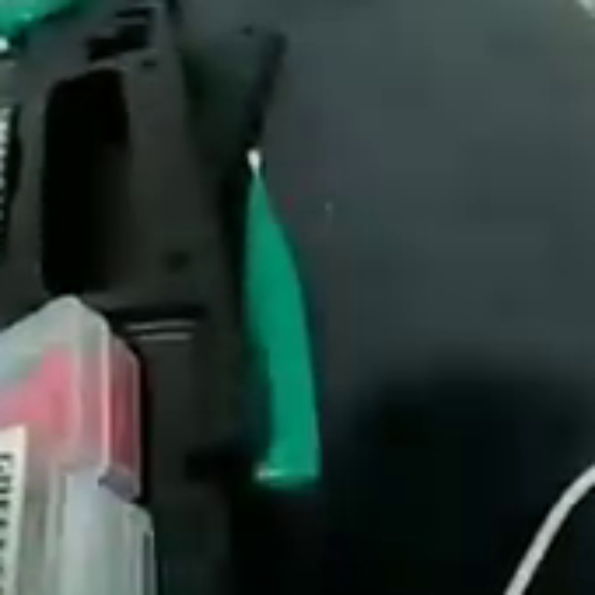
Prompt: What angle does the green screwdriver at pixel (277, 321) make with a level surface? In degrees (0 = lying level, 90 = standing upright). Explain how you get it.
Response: Ends: lower (297, 491); upper (248, 153)
Axis, upper to lower (right, down, forward): (0.12, 0.71, -0.69)
Up: (-0.05, -0.65, -0.76)
Result: 3°

